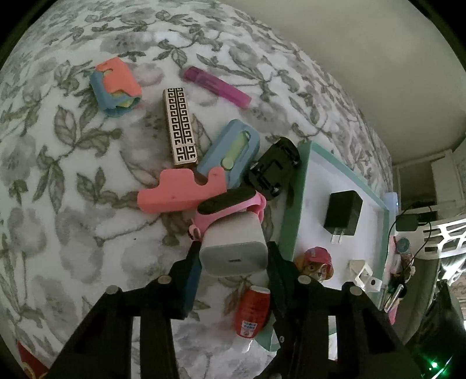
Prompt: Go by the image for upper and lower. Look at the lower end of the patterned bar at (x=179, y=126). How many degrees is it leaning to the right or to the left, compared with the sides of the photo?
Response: 11 degrees right

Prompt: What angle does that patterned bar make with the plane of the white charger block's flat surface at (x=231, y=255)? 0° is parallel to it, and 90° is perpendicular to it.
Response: 20 degrees

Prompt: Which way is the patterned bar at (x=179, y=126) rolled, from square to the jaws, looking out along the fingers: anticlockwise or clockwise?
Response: Anticlockwise

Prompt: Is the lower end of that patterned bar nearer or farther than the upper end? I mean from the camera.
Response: Nearer

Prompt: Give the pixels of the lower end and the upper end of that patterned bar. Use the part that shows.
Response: (x=188, y=166) and (x=172, y=87)

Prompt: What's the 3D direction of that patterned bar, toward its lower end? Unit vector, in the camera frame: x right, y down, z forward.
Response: (0.26, 0.96, -0.08)

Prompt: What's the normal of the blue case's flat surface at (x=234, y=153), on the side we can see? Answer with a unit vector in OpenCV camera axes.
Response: (0.36, -0.25, -0.90)

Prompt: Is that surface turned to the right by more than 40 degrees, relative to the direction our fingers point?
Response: No

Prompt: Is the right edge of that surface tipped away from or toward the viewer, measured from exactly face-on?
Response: Away

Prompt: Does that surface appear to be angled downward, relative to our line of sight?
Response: No

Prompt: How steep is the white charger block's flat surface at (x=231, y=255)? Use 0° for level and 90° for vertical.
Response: 35 degrees

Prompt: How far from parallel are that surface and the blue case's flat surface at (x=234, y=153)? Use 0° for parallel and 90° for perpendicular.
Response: 37 degrees

